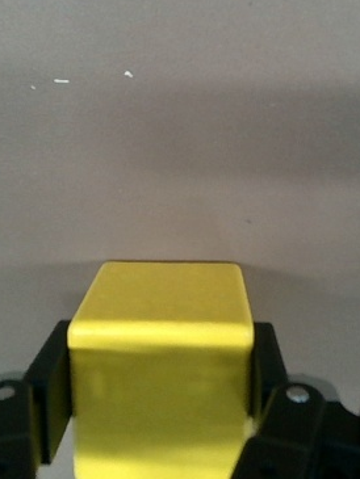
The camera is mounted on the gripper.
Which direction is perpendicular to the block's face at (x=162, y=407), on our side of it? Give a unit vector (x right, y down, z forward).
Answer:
(-0.02, 0.32, -0.95)
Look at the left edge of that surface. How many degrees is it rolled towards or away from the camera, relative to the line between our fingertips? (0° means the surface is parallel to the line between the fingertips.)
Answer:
0 degrees.
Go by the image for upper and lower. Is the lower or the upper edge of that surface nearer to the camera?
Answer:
Upper.
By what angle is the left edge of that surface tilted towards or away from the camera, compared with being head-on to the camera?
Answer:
3 degrees away.
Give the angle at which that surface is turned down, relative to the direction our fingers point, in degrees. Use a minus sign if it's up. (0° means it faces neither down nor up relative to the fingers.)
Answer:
4
